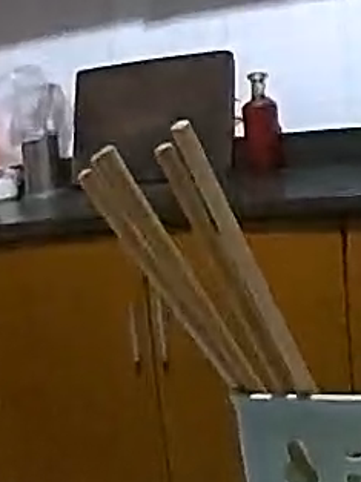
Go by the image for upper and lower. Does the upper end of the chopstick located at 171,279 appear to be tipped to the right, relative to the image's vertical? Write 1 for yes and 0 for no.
0
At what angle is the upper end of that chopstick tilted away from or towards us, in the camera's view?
13 deg towards us
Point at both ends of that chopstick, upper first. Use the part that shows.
91,157 and 254,399
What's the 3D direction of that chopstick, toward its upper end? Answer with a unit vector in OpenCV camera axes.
x=-0.55, y=-0.81, z=-0.20
